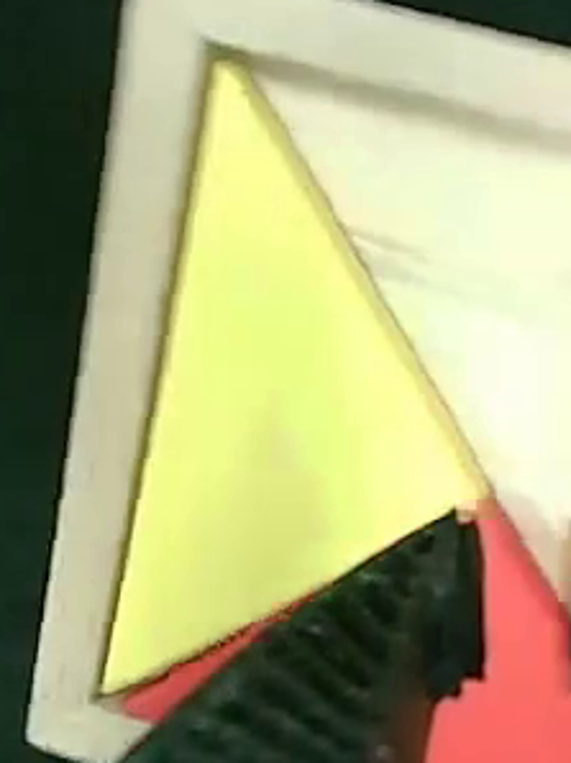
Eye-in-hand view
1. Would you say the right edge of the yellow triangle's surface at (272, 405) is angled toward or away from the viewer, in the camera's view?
Toward.
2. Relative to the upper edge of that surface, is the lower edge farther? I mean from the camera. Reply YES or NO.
YES
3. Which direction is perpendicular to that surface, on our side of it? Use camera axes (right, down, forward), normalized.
x=-0.31, y=0.22, z=-0.92
